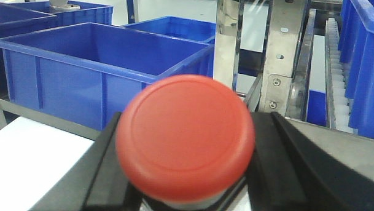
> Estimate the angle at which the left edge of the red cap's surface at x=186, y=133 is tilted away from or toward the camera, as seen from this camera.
1 deg toward the camera
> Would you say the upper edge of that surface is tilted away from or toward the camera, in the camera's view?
Away from the camera
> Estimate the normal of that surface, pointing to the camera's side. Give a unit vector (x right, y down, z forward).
x=0.01, y=-0.62, z=-0.79
